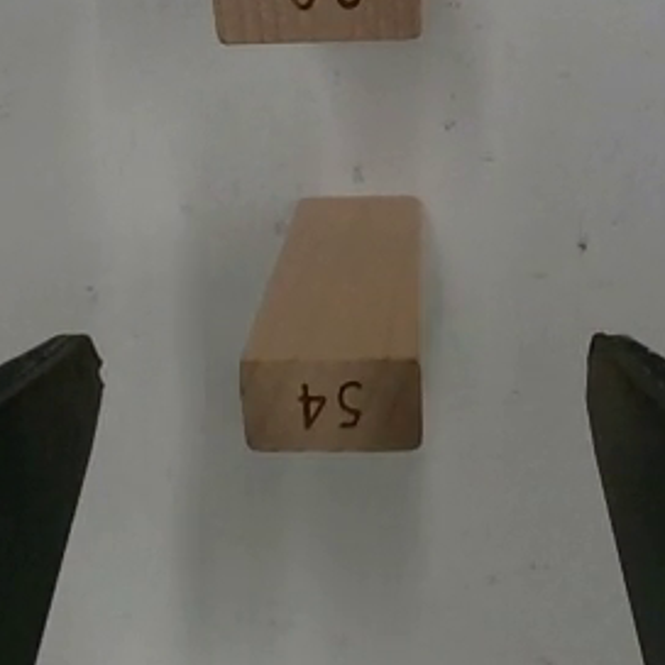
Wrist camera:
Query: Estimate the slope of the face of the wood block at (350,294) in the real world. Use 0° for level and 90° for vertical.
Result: 90 deg
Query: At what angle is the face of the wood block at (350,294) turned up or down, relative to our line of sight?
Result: Up by 68 deg
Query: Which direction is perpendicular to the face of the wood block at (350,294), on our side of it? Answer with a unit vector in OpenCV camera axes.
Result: [-0.07, -0.91, -0.41]
